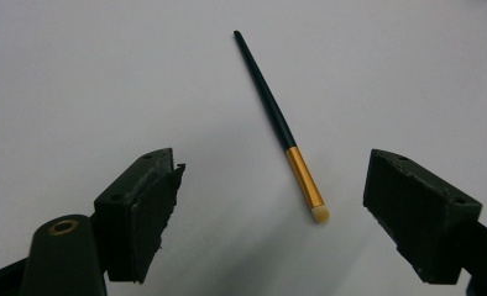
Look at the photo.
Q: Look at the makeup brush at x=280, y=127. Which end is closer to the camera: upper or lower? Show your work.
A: Ends: lower x=324, y=221; upper x=236, y=31
Axis, upper to lower (right, down, forward): [0.30, 0.83, -0.48]
Result: the lower end
